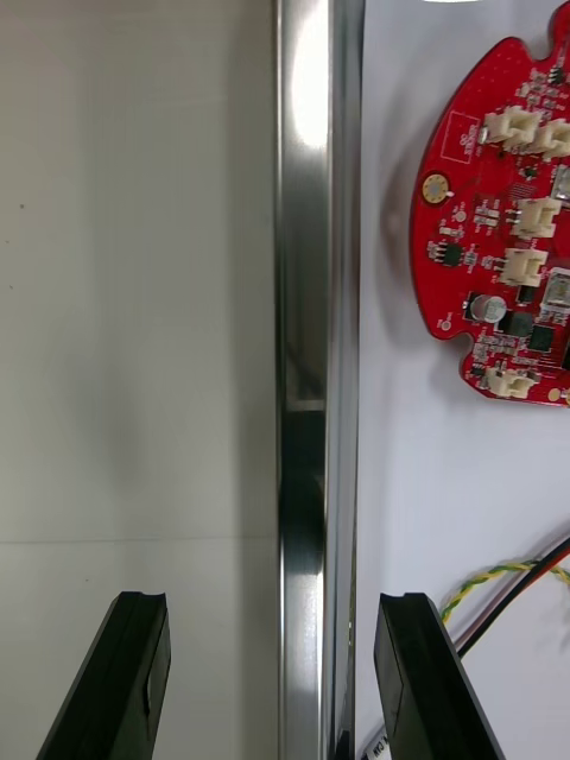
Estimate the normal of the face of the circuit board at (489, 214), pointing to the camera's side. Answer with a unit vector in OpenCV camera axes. [0.21, 0.26, -0.94]
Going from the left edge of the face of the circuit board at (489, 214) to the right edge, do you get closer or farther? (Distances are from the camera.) farther
